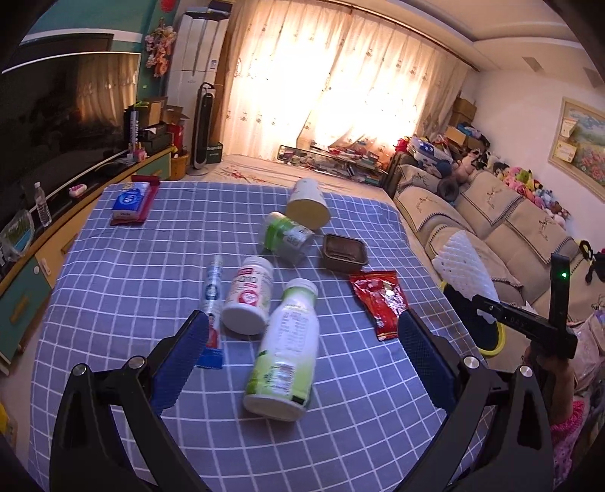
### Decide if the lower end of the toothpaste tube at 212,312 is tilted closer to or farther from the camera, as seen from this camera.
Closer

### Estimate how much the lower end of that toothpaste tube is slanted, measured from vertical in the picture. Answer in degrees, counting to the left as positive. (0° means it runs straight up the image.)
-1

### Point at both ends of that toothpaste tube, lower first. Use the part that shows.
216,369 and 213,254

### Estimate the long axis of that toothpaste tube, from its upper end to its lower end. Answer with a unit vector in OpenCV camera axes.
x=0.19, y=0.79, z=-0.58

